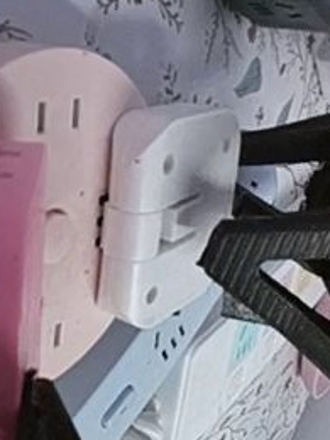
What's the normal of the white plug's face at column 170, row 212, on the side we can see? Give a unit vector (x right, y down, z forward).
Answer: [0.81, 0.29, -0.51]
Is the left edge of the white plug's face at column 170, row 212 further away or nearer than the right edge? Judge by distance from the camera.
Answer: Nearer
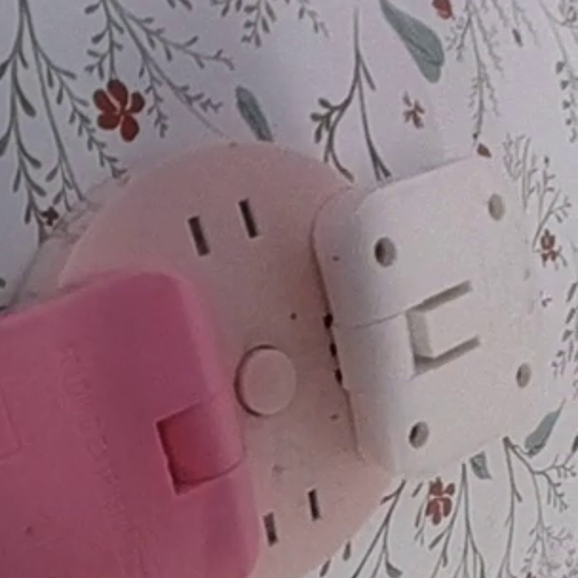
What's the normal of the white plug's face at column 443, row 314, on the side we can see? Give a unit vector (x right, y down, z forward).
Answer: [0.47, 0.06, -0.88]
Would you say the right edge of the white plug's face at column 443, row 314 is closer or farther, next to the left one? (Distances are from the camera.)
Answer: Farther
